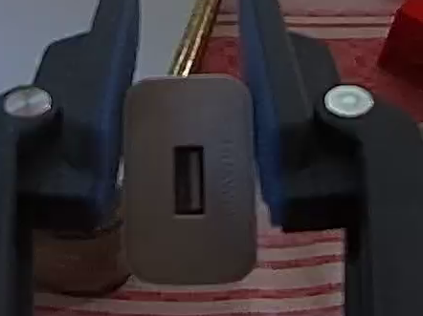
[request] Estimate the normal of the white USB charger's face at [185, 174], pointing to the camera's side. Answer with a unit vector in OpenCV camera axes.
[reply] (0.00, -0.10, -1.00)
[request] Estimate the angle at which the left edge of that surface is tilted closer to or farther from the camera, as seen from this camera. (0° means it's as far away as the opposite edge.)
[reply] farther by 2 degrees
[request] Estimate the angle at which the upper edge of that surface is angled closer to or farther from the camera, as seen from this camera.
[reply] farther by 4 degrees
